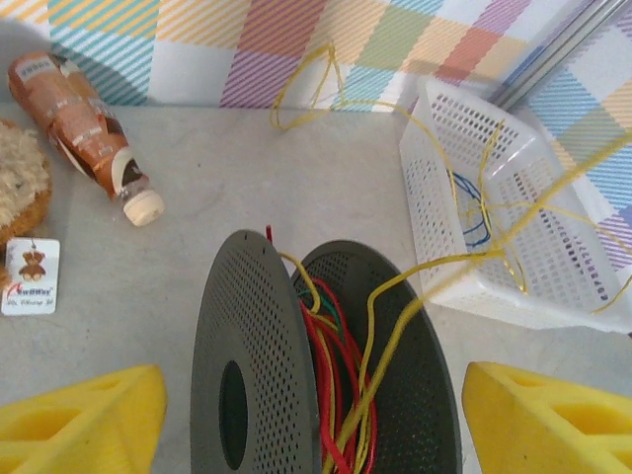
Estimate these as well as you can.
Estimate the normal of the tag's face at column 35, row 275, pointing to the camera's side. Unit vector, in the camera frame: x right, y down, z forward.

[0.52, -0.12, -0.85]

